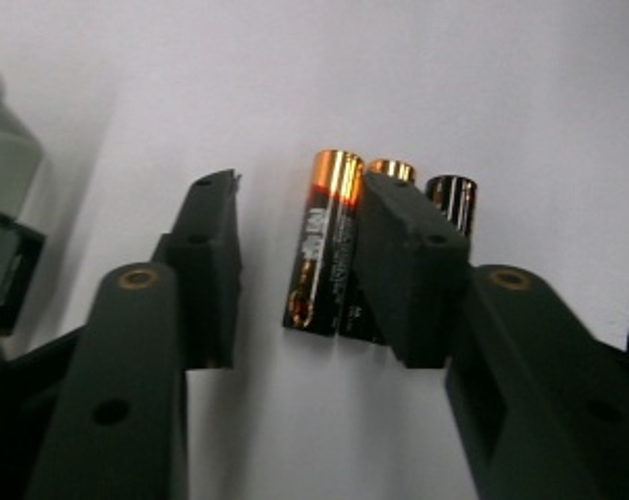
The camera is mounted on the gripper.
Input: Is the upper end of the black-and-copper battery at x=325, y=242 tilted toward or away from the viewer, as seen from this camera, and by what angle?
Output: 12° away from the viewer
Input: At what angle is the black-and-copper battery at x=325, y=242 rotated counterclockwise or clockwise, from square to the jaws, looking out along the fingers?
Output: 11° clockwise
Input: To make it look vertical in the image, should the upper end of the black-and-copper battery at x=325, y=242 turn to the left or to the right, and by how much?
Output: turn it 9° to the left
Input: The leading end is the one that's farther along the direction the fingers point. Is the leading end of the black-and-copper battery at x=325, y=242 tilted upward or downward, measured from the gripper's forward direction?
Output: upward
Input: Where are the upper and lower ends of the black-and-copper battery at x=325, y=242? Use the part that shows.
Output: x=339, y=150 and x=310, y=332
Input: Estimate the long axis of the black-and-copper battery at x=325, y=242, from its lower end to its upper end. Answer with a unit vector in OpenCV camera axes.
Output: (0.16, -0.97, 0.19)
